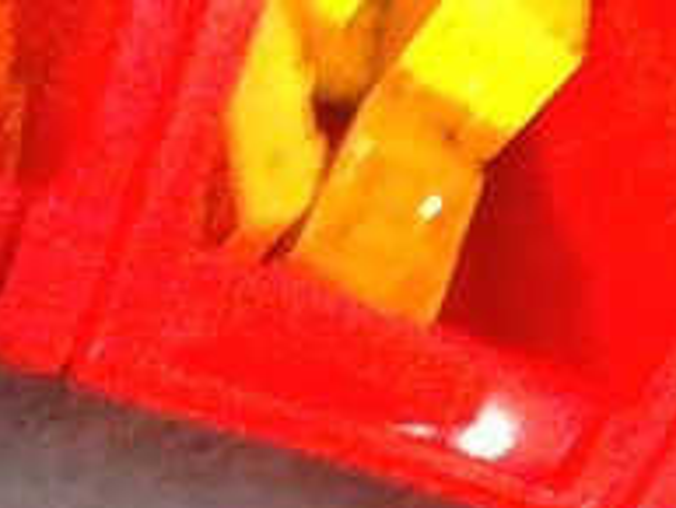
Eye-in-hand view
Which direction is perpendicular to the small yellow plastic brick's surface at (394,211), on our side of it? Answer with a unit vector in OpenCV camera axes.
[0.50, -0.66, -0.56]
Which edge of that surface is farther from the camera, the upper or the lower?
the upper edge
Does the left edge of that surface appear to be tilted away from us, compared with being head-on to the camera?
nope
